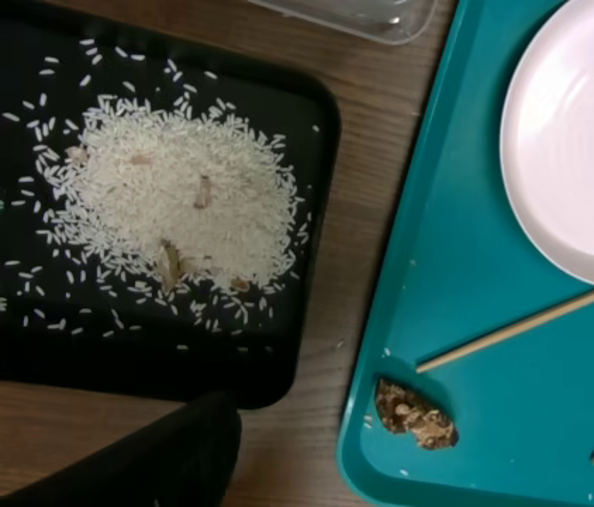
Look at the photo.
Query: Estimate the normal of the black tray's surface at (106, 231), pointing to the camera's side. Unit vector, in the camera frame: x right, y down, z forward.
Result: [-0.16, 0.25, -0.96]
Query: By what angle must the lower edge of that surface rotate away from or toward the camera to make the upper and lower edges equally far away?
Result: turn it toward the camera by 14°
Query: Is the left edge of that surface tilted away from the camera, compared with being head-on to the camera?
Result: yes
